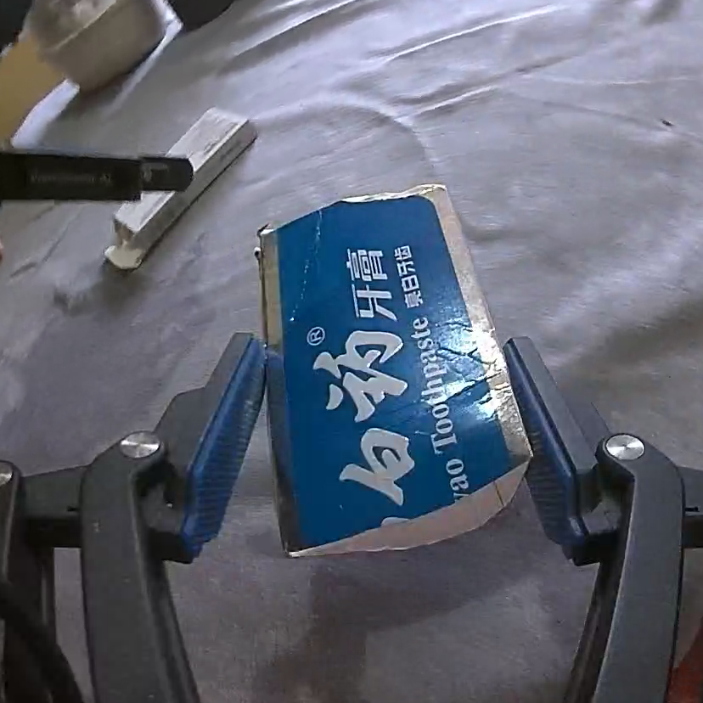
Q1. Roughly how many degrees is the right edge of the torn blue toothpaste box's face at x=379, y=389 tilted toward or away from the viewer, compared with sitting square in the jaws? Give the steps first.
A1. Normal (right, down, forward): x=-0.17, y=-0.46, z=-0.87
Line between the fingertips: x=1.00, y=0.01, z=-0.04
Result: toward by 8°

